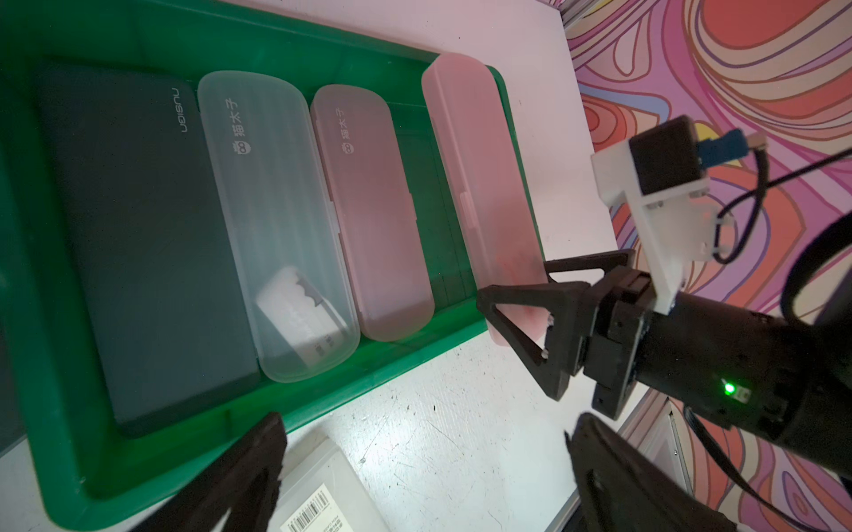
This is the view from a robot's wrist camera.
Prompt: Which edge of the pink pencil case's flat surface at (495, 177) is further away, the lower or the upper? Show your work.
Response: Normal (right, down, forward): [0.53, -0.11, -0.84]
Result: Upper

